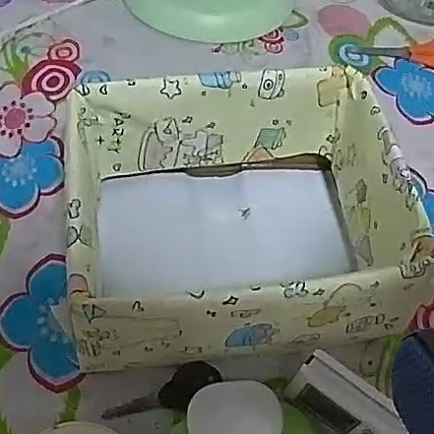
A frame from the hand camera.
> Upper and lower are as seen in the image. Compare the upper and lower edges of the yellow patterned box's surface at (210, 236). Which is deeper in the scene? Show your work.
Normal (right, down, forward): [0.12, -0.53, -0.84]
Result: upper
